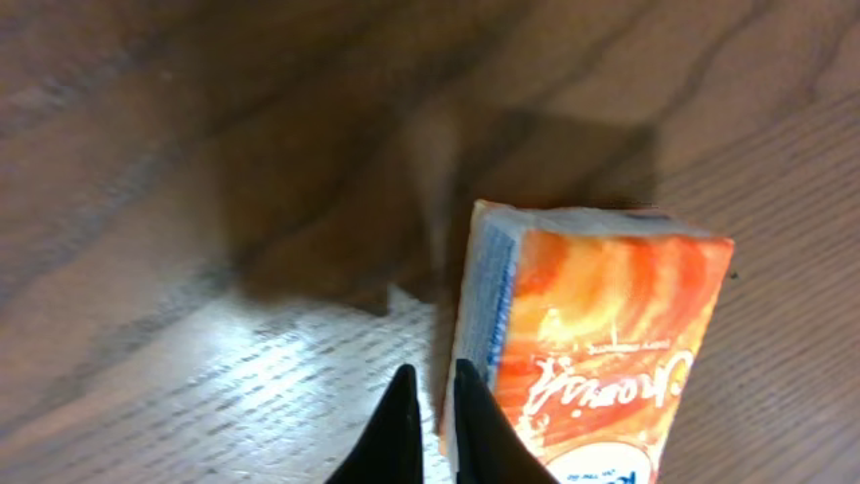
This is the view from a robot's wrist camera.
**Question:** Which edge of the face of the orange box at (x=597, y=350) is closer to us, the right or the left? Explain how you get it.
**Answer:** Normal (right, down, forward): x=0.23, y=0.31, z=-0.92
Result: left

